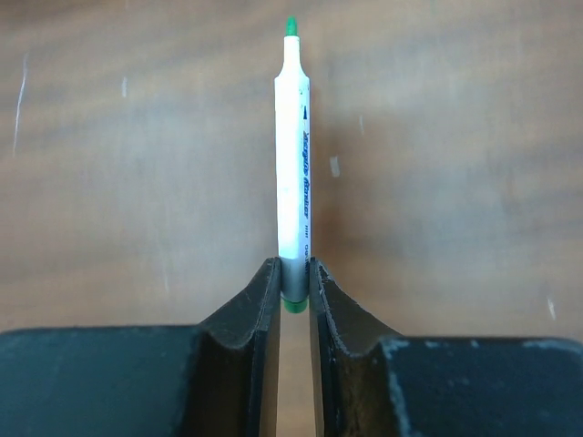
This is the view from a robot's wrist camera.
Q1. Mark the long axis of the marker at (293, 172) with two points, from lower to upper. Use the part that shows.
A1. (296, 311) and (290, 16)

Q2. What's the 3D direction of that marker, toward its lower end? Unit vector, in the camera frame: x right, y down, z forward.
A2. (0.02, 0.99, 0.16)

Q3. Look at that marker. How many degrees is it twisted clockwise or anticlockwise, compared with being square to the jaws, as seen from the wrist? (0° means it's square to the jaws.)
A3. anticlockwise by 1 deg

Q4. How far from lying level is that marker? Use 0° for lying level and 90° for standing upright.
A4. 4 deg

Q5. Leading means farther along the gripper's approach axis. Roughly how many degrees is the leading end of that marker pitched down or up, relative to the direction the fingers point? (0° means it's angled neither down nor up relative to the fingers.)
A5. up by 50 deg

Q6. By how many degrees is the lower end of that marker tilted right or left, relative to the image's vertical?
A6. right by 1 deg

